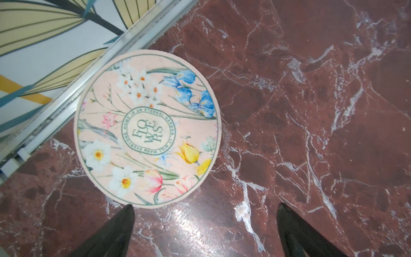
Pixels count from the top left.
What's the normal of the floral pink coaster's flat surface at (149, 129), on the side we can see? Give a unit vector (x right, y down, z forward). x=0.04, y=0.02, z=-1.00
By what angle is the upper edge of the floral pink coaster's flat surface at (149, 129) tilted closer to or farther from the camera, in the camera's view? Closer by 1°
